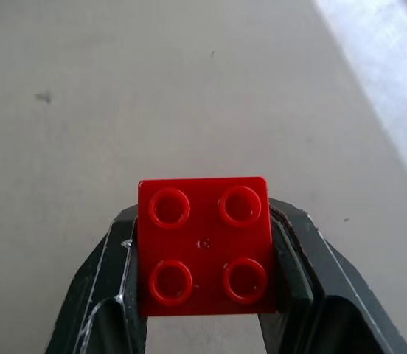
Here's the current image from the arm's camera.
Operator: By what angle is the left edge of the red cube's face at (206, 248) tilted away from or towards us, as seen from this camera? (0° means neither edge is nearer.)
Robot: Towards us by 4 degrees.
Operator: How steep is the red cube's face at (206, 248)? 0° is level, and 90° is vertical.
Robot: 14 degrees.
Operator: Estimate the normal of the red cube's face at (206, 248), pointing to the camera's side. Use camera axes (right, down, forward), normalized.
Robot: [0.05, -0.14, -0.99]
